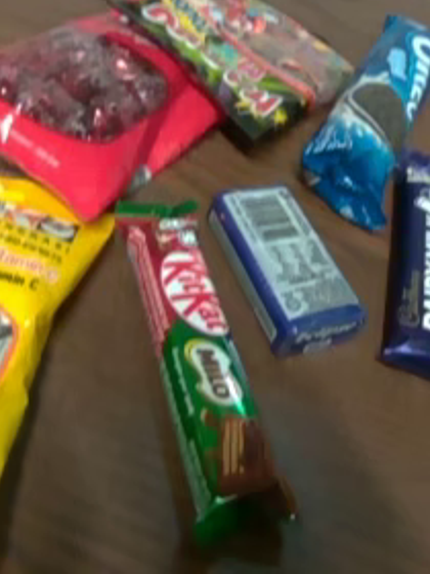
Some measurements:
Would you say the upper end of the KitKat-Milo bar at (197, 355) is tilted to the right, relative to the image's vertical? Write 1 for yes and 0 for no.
0
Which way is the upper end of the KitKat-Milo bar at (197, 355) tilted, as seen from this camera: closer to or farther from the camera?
Farther from the camera
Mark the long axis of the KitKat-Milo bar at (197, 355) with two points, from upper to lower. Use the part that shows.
(150, 195) and (249, 532)
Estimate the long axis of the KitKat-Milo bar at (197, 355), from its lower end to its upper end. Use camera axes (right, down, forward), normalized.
(-0.27, -0.80, 0.53)
